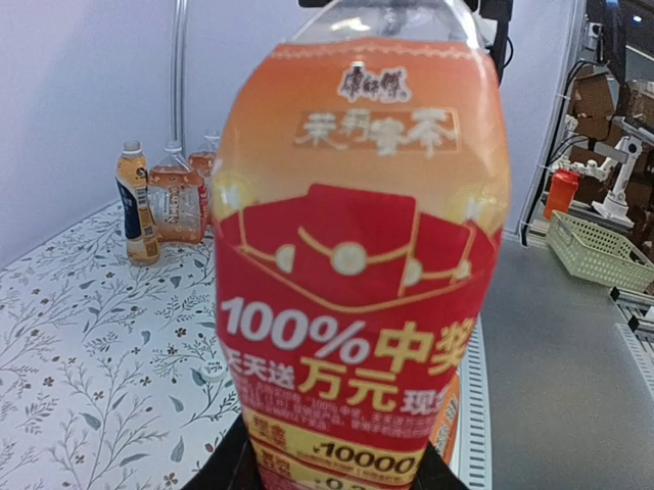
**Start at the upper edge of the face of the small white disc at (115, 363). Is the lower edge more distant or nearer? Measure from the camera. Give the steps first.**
Normal (right, down, forward): x=0.11, y=-0.86, z=-0.49
Result: nearer

